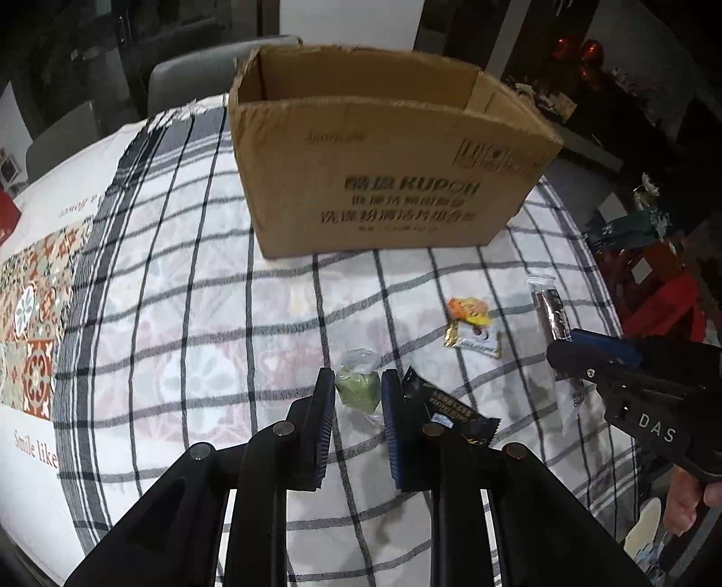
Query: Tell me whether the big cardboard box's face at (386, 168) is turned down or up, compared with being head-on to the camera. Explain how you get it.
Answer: Normal (right, down, forward): (0.16, 0.90, -0.40)
Result: Down.
